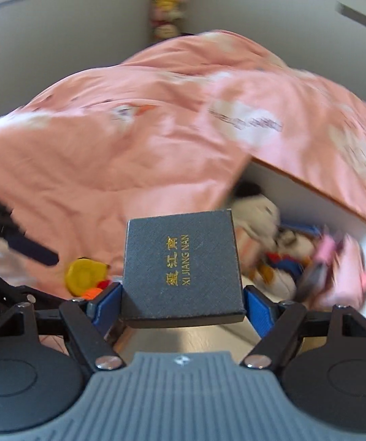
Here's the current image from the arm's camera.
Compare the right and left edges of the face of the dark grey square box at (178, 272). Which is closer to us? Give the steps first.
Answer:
Normal (right, down, forward): x=-0.13, y=-0.56, z=-0.82
Result: the right edge
